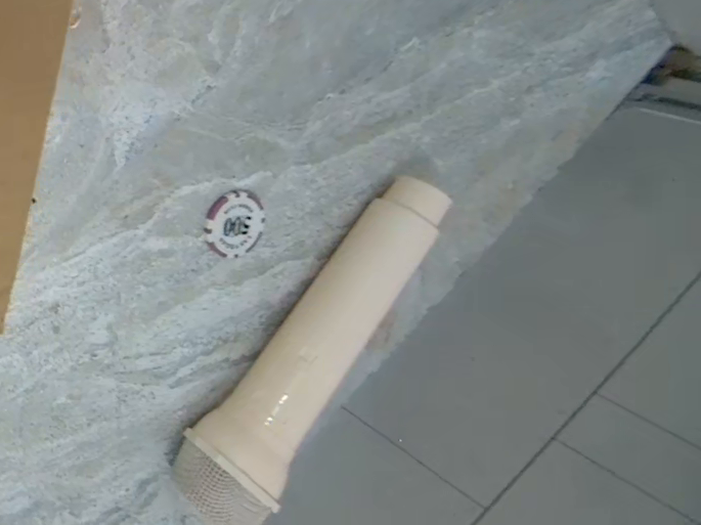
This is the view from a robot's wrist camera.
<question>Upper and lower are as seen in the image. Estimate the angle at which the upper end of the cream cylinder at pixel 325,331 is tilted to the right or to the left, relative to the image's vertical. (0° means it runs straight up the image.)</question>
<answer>35° to the right.</answer>
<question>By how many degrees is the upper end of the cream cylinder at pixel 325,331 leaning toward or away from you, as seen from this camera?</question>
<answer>12° away from me.</answer>
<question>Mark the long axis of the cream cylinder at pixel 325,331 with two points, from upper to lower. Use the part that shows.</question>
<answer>427,184 and 227,473</answer>
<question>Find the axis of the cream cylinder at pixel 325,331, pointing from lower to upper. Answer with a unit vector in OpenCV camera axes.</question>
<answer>x=0.51, y=-0.82, z=0.26</answer>
